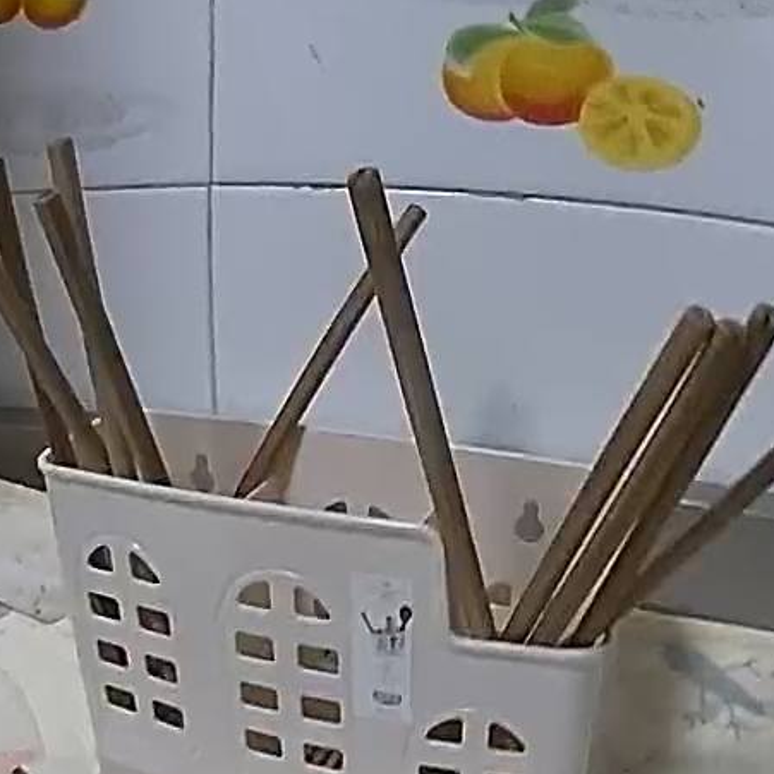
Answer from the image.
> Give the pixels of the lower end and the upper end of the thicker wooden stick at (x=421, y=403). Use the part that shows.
(x=482, y=639) and (x=360, y=168)
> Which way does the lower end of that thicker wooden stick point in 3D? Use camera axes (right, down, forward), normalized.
(0.24, 0.89, 0.39)
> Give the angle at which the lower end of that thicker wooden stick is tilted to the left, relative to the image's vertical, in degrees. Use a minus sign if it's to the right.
-14
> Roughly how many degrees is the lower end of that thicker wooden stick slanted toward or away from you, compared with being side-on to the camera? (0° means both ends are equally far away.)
26° away from me
